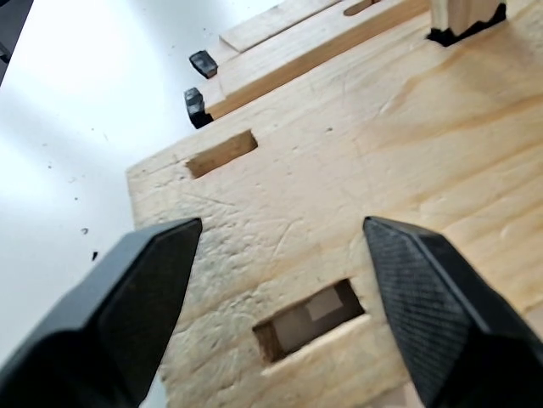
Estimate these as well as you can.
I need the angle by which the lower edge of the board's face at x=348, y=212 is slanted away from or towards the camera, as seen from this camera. Towards the camera by 23°
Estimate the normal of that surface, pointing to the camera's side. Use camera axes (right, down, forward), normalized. (-0.18, -0.42, -0.89)
